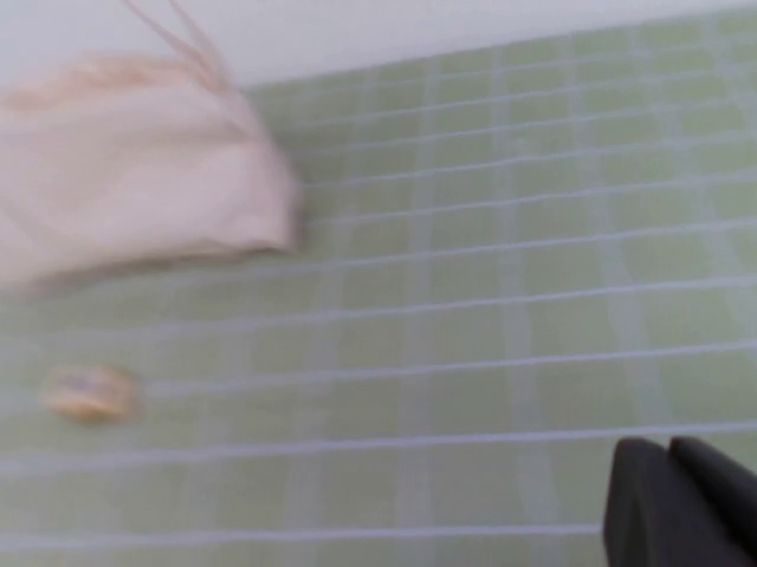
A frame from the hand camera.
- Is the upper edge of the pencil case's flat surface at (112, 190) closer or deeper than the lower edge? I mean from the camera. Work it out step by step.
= Normal (right, down, forward): x=-0.13, y=0.61, z=-0.78
Result: Closer.
